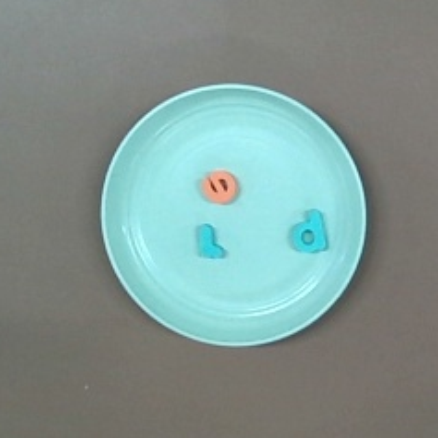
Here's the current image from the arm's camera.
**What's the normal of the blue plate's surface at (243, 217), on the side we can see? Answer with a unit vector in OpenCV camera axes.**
[-0.17, 0.13, -0.98]

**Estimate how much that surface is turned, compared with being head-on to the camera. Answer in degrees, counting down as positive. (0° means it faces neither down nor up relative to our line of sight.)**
8

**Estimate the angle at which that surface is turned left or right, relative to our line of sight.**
Left by 8 degrees

